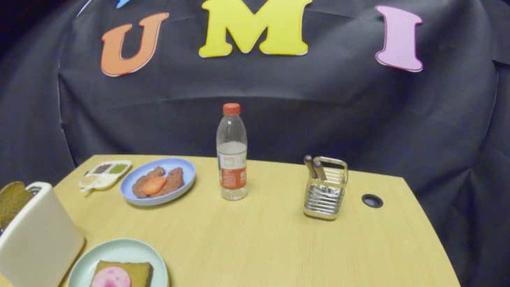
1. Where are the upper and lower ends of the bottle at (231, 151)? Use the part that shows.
(232, 103) and (234, 200)
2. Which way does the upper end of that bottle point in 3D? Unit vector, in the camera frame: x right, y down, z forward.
(0.02, -0.96, -0.29)
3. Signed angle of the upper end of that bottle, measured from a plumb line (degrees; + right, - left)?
1
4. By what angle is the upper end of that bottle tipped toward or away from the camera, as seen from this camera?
21° toward
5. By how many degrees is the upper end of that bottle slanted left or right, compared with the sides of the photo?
1° left
